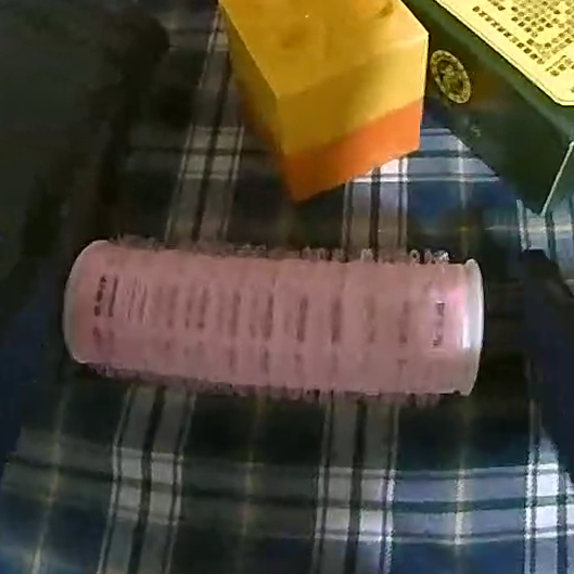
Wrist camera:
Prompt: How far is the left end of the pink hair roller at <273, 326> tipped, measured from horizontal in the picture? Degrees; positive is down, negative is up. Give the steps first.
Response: Ends: left <63, 306>; right <483, 329>
Result: -3

